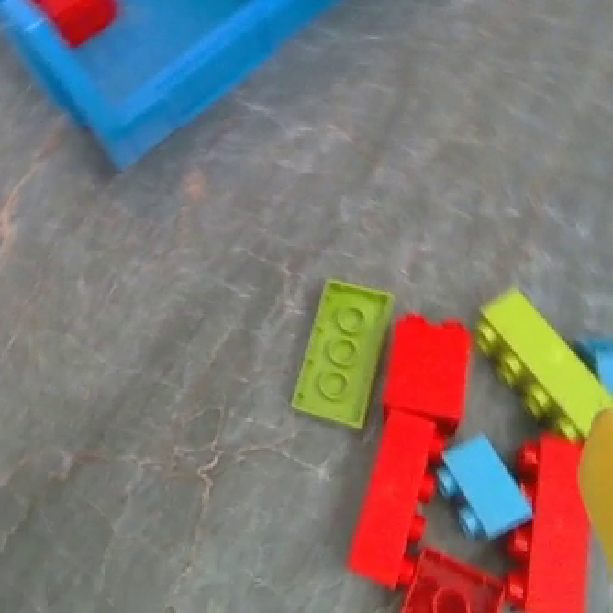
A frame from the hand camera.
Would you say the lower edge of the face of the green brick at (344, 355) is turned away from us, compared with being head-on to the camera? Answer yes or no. no
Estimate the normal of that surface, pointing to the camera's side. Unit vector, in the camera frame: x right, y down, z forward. x=-0.14, y=-0.33, z=-0.93
